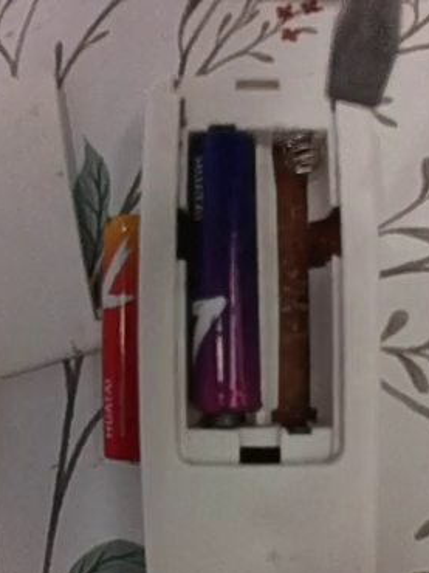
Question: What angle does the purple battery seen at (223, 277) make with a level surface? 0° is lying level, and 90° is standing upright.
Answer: 2°

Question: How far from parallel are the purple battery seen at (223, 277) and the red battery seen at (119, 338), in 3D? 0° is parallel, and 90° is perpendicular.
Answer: 2°

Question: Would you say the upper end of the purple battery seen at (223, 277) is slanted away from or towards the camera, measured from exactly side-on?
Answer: away from the camera

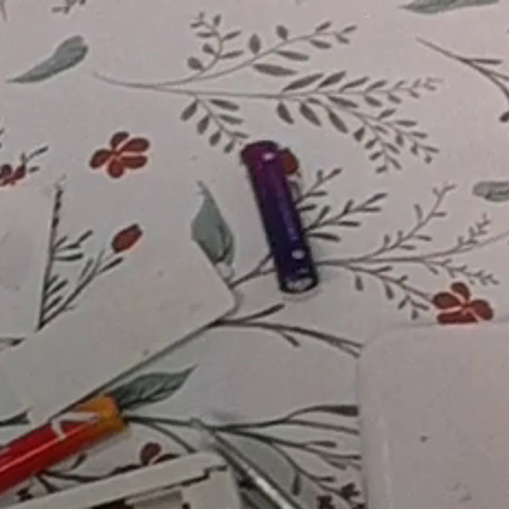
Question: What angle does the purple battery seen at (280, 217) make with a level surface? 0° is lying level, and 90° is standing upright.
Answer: 3°

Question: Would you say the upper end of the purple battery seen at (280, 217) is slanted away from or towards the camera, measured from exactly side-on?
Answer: away from the camera

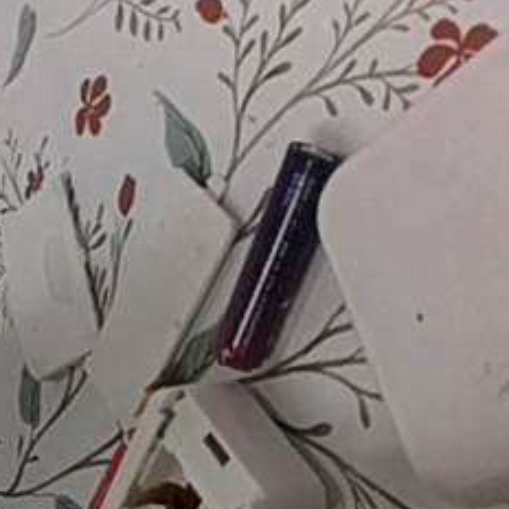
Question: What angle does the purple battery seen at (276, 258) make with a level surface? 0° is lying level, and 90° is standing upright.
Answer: 2°

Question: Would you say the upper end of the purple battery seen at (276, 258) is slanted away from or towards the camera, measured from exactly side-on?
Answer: towards the camera

